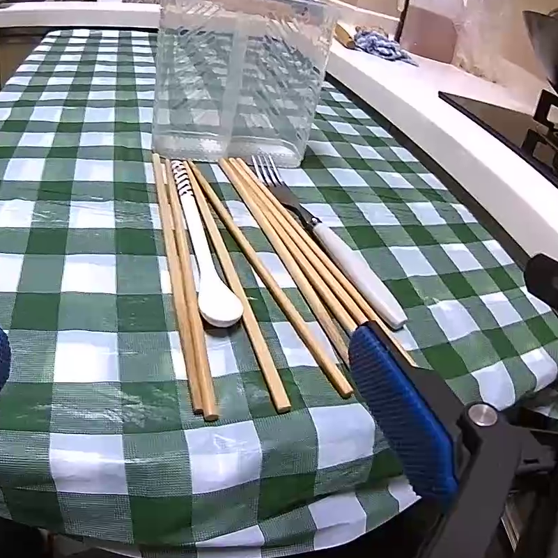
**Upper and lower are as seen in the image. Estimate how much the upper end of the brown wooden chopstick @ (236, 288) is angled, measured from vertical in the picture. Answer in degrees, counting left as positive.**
22

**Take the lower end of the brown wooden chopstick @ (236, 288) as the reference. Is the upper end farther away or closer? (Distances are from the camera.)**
Farther away.

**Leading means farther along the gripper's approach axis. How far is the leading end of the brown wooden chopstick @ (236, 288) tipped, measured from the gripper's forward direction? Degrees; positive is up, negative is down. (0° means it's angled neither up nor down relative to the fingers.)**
18

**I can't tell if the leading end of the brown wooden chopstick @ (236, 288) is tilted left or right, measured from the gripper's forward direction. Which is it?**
Left.

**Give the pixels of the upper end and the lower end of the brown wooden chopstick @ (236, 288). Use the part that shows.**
(186, 163) and (285, 411)

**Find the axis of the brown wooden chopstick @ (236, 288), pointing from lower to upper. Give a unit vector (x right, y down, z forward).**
x=-0.35, y=-0.67, z=0.66

